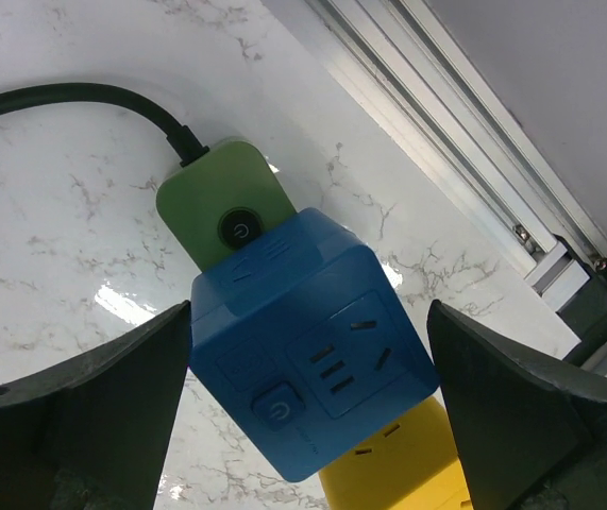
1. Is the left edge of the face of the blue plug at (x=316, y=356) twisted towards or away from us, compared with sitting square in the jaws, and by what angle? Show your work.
Normal (right, down, forward): x=0.17, y=0.24, z=-0.95
Line between the fingertips: x=1.00, y=-0.01, z=-0.02
Result: towards by 11 degrees
